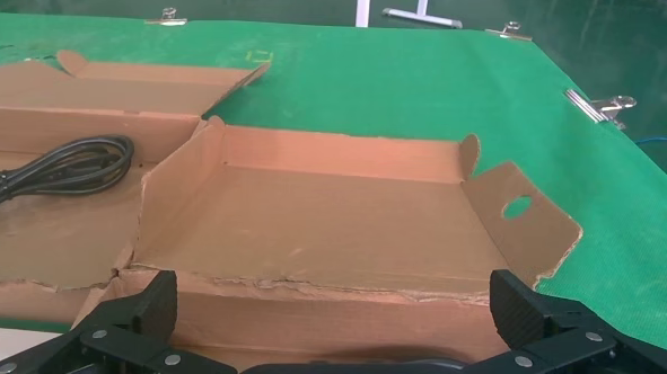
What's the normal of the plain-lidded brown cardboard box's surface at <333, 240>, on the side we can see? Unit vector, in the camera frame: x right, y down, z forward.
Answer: x=0.07, y=-0.89, z=-0.45
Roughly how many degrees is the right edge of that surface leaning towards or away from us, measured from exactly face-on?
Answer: 7 degrees away.
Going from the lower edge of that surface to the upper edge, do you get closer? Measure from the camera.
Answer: No.
